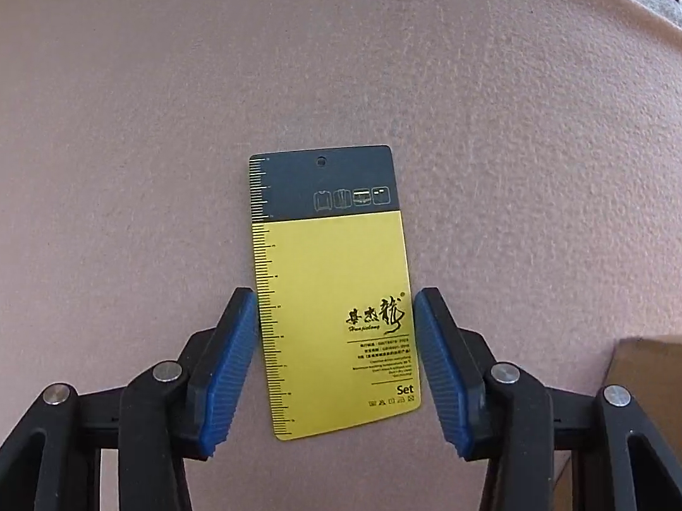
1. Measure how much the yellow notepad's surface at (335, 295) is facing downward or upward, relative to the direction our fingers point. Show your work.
Normal (right, down, forward): x=0.03, y=-0.04, z=-1.00
Fingers: x=-0.02, y=-0.40, z=0.92
Result: upward by 26°
